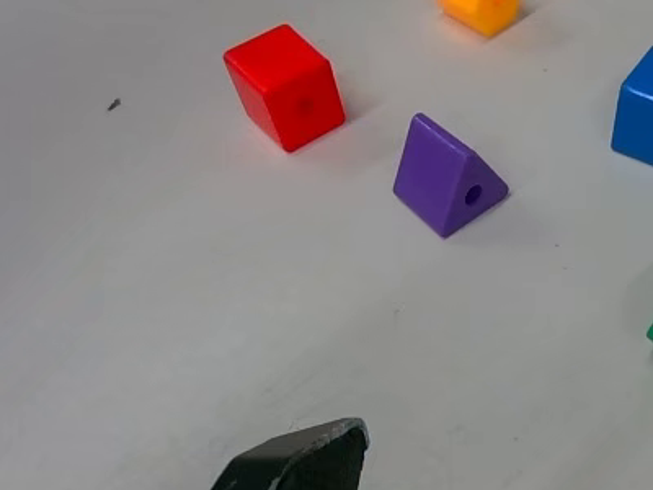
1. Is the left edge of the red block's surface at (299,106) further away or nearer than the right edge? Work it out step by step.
Normal (right, down, forward): [0.48, 0.54, -0.69]
Result: nearer
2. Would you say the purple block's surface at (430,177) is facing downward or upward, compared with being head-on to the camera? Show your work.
Normal (right, down, forward): [-0.81, 0.20, -0.55]
Result: down
